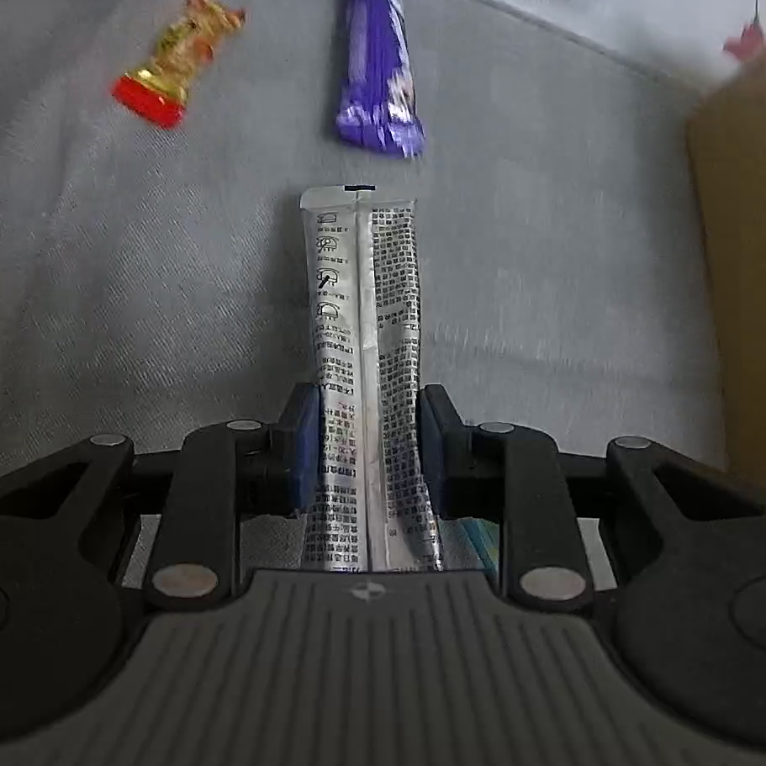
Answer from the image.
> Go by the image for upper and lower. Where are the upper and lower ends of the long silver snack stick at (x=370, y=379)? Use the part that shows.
(x=363, y=184) and (x=377, y=573)
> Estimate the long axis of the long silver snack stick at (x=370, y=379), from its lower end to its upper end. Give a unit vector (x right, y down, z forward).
(-0.04, -0.97, 0.24)
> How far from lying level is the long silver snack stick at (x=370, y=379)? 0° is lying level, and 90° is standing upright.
1 degree
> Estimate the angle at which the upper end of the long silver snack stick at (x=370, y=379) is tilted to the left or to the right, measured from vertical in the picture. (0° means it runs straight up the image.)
to the left by 2 degrees
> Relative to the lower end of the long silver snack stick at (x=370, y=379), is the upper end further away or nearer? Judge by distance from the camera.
further away
